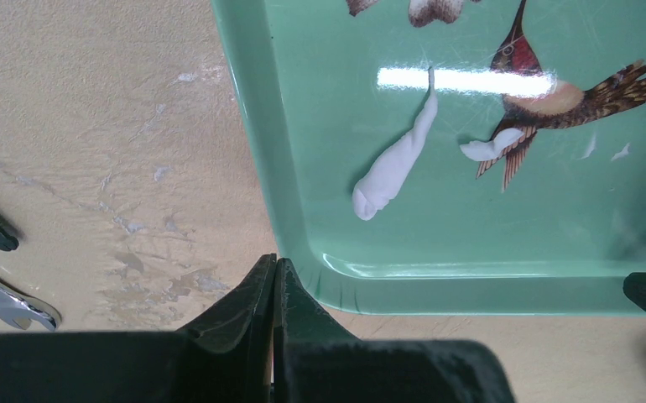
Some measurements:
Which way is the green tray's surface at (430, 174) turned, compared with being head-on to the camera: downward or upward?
down
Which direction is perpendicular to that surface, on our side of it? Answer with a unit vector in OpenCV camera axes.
x=-0.05, y=0.66, z=-0.75
